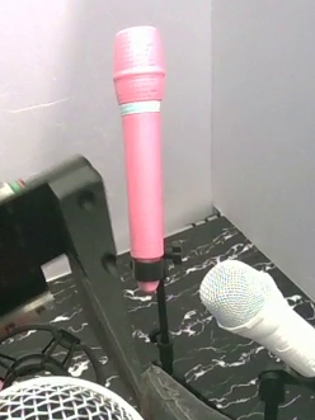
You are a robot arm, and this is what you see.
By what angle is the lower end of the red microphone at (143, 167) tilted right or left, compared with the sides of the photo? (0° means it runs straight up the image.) Right by 3 deg
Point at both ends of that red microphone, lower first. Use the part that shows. (149, 291) and (136, 27)
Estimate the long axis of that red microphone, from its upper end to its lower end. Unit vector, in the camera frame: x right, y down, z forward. [0.05, 0.99, 0.16]
